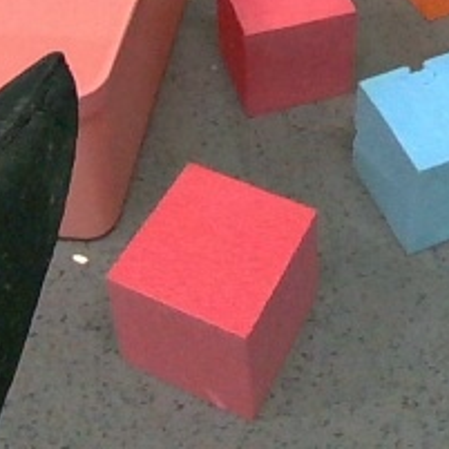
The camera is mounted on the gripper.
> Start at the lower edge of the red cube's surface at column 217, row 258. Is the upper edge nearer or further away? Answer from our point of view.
further away
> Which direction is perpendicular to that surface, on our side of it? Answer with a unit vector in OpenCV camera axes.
x=-0.05, y=-0.59, z=-0.81
